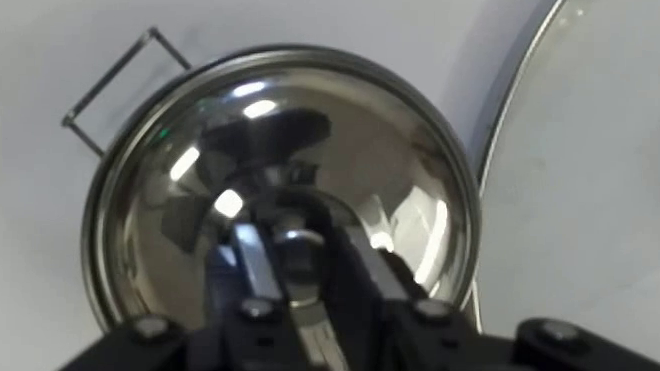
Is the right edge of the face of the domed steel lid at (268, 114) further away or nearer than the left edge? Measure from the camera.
Further away.
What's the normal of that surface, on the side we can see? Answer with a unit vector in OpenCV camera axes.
[0.27, 0.20, -0.94]
